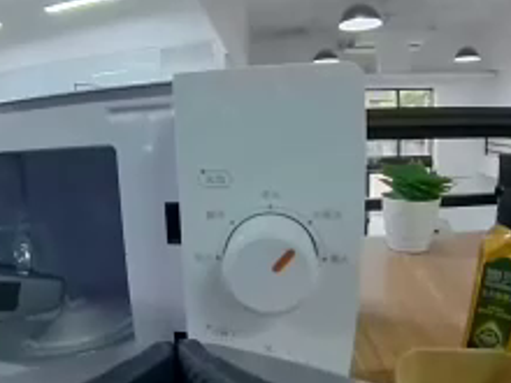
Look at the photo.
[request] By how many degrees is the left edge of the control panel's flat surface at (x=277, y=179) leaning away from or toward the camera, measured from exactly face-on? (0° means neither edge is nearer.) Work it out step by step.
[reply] Normal (right, down, forward): x=-0.07, y=0.22, z=-0.97
Result: 0 degrees
